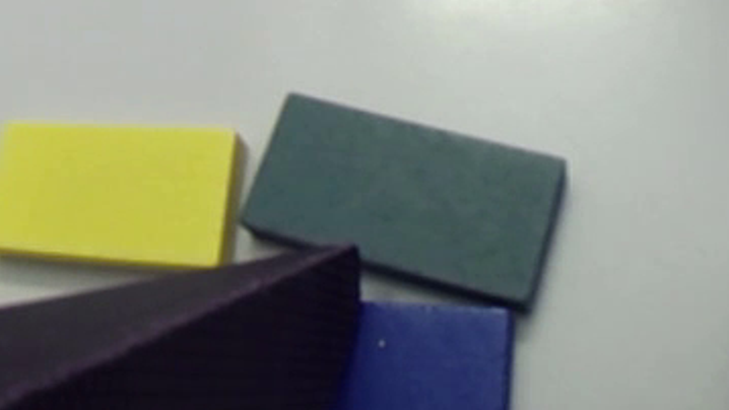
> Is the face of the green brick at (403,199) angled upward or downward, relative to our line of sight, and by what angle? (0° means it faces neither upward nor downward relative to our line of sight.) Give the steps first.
Normal (right, down, forward): [-0.20, -0.33, -0.92]
Result: 20° up
